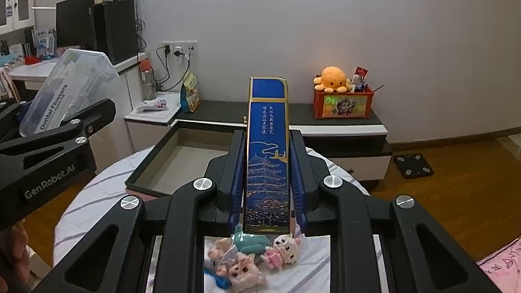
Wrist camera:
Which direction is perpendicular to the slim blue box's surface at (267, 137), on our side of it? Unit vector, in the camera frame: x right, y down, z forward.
x=0.04, y=-0.37, z=-0.93
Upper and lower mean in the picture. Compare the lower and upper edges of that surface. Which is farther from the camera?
upper
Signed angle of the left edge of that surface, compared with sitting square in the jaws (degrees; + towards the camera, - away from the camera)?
3
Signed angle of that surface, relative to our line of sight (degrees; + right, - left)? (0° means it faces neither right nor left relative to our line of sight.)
4
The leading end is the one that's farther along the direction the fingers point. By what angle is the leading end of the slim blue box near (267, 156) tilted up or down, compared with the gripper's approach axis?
39 degrees up
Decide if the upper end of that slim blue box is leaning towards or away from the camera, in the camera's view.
away
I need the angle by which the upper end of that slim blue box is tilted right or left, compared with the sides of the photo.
2 degrees right
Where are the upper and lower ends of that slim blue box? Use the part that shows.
(269, 77) and (264, 234)
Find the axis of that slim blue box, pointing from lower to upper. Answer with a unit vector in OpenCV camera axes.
x=0.04, y=-0.94, z=0.34
